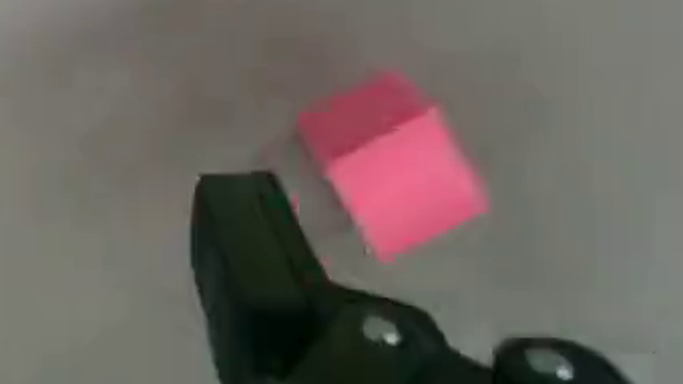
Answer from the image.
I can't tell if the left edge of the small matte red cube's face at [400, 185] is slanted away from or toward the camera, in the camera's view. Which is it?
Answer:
Toward.
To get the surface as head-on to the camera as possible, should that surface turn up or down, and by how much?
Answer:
Turn it up by 28 deg.
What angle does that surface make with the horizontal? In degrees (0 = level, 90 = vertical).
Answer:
1 deg.
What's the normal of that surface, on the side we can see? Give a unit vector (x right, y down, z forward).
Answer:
x=0.29, y=0.45, z=-0.84
